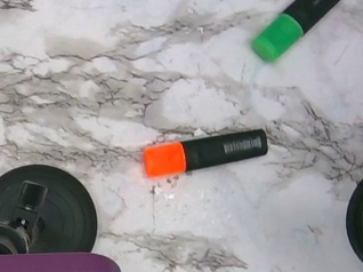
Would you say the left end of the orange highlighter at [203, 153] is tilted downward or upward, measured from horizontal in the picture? downward
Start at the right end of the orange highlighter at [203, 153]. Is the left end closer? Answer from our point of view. yes
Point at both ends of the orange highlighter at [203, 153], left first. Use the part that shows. [145, 164] and [267, 141]
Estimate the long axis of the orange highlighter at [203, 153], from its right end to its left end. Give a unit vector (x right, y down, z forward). x=-0.93, y=0.16, z=-0.33
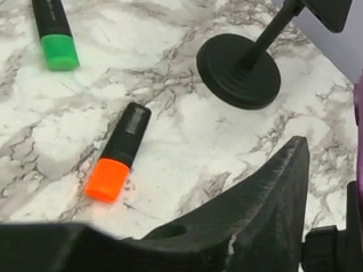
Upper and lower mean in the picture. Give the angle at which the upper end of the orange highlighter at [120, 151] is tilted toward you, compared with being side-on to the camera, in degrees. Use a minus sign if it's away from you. -35
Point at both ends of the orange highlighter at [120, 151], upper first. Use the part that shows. [141, 105] and [97, 200]
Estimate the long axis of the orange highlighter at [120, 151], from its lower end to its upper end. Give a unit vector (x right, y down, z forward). x=0.23, y=-0.75, z=0.62
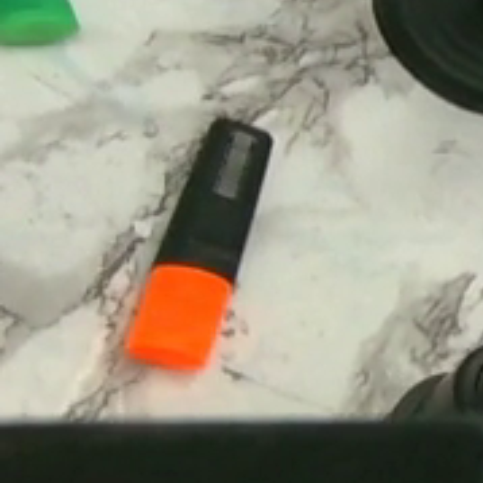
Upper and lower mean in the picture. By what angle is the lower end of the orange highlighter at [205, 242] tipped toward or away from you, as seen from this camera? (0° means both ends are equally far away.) 33° toward me
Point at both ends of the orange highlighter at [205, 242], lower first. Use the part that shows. [164, 366] and [244, 123]
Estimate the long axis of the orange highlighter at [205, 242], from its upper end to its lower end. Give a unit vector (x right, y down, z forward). x=-0.20, y=0.82, z=-0.54
